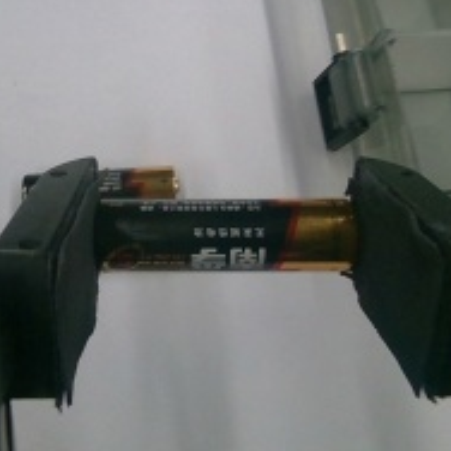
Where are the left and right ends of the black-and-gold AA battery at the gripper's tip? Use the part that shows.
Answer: x=96, y=238 and x=355, y=234
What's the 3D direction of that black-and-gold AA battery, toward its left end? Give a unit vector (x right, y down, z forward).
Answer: (-1.00, 0.02, -0.07)
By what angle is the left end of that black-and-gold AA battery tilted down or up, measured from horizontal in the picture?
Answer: 1 degree down
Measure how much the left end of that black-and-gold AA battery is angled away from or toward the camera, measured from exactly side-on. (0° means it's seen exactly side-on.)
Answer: 4 degrees toward the camera
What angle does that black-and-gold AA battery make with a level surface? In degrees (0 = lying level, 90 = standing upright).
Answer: 4 degrees
